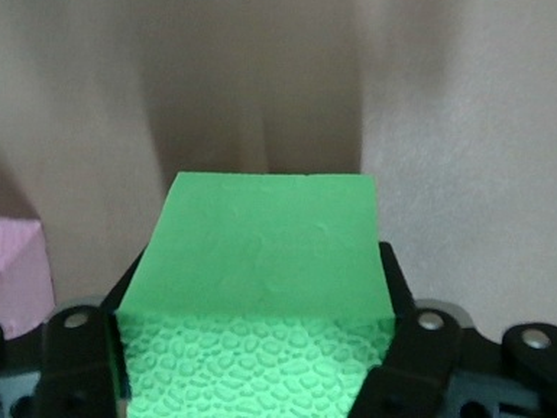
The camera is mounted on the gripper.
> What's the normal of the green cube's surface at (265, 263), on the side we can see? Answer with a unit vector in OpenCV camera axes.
(-0.02, -0.79, -0.62)
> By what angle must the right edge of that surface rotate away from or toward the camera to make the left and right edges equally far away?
turn it away from the camera by 3 degrees
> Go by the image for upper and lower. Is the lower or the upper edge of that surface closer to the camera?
lower
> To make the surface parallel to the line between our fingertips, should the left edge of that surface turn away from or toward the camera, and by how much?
turn it away from the camera by 1 degree
